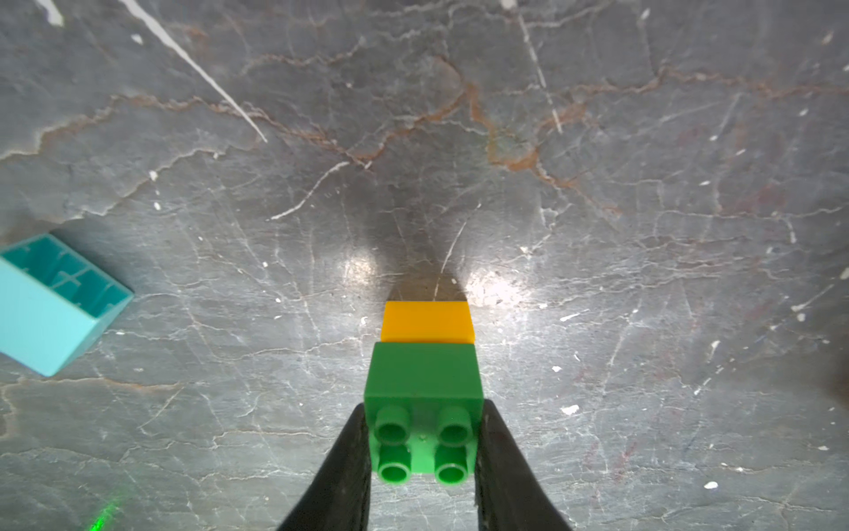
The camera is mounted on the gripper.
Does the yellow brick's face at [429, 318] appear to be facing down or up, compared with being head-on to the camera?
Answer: up
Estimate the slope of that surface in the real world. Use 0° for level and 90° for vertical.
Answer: 86°
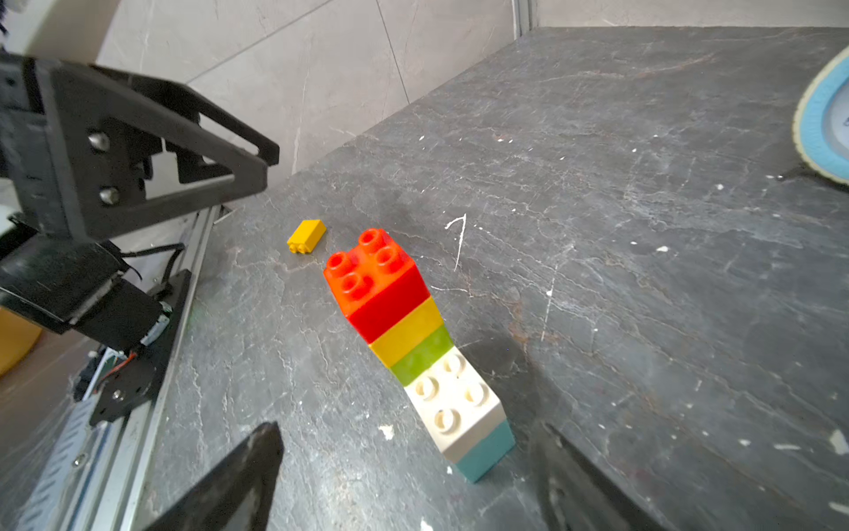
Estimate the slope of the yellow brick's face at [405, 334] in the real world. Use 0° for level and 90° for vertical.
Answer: 88°
